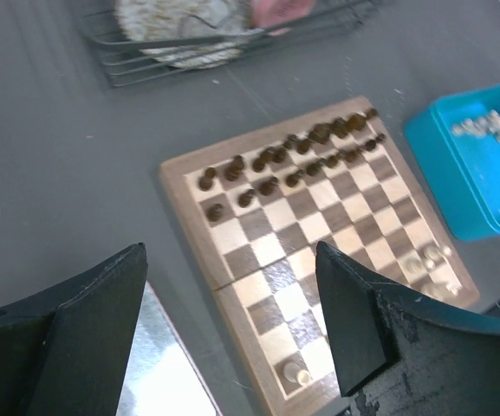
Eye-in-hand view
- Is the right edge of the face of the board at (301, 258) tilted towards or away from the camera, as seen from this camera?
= away
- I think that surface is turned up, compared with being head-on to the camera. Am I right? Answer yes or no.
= yes
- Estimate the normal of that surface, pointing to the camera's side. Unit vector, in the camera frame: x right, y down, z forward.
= [0.28, -0.28, -0.92]
